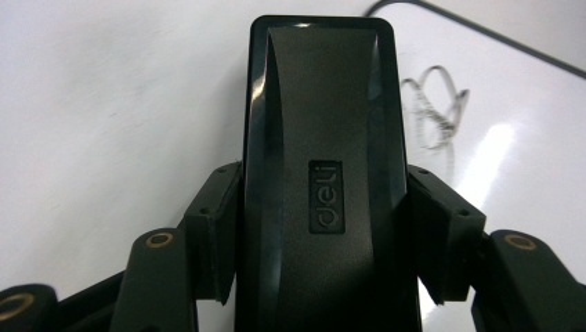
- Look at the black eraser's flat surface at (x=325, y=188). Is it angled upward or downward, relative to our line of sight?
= Up.
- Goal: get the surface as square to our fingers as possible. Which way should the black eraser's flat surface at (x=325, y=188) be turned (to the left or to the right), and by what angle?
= Turn it left by 2 degrees.
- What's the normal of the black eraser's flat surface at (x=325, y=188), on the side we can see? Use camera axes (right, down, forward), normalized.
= [0.02, -0.27, -0.96]
